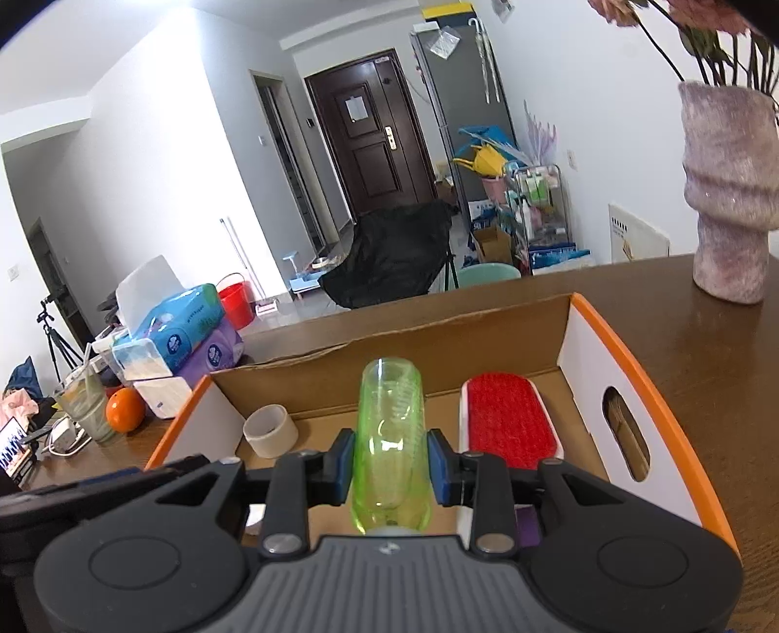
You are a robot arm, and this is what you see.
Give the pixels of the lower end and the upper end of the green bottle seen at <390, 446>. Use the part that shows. <389, 534> and <391, 357>
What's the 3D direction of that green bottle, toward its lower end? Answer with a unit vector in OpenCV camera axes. [-0.01, 0.56, -0.83]
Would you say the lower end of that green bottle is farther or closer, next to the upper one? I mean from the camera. closer
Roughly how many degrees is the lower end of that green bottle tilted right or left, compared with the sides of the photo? 1 deg left
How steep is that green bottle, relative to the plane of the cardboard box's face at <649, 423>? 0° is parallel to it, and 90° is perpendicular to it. 2 deg
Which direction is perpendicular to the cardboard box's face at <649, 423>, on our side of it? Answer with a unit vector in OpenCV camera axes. [-1.00, 0.04, 0.09]
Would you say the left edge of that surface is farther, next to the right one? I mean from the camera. yes
